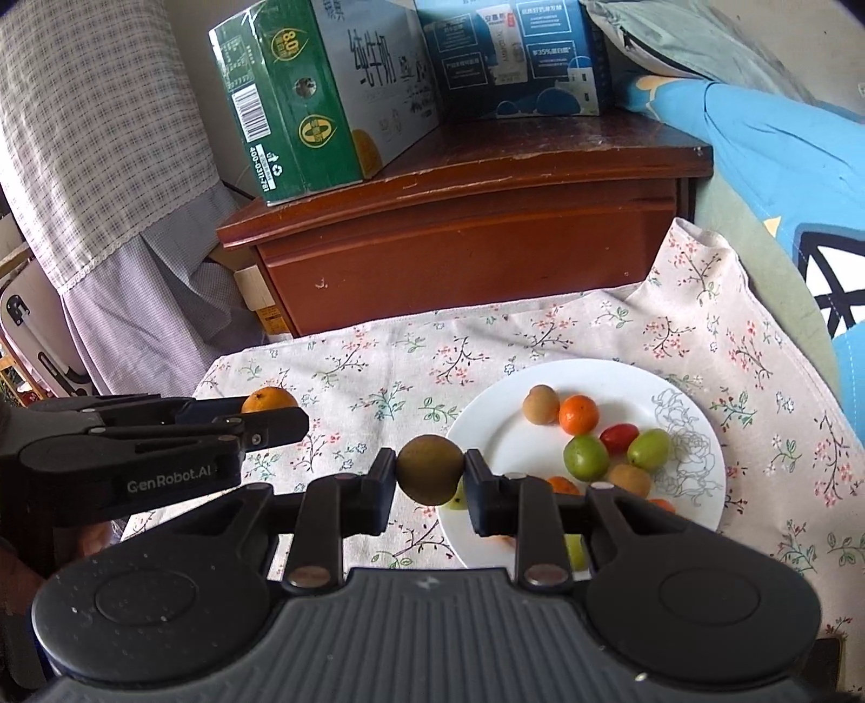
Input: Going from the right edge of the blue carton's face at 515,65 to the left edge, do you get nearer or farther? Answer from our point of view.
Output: Farther
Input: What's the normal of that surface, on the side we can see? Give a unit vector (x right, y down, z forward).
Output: [-0.53, 0.63, -0.56]
